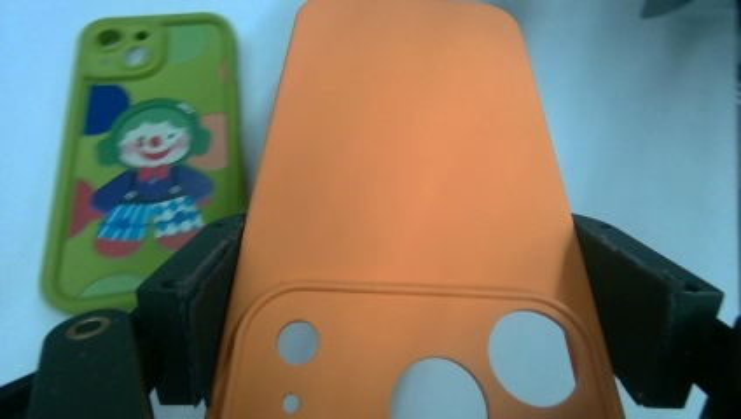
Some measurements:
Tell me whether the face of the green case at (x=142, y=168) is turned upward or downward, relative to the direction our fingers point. up
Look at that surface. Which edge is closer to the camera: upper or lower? lower
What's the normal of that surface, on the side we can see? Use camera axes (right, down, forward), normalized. (0.09, -0.39, -0.91)
